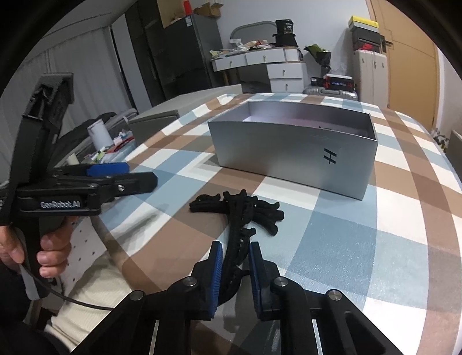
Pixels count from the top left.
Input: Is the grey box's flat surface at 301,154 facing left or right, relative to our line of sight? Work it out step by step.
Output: Normal (right, down, forward): x=-0.57, y=0.56, z=-0.60
Result: Left
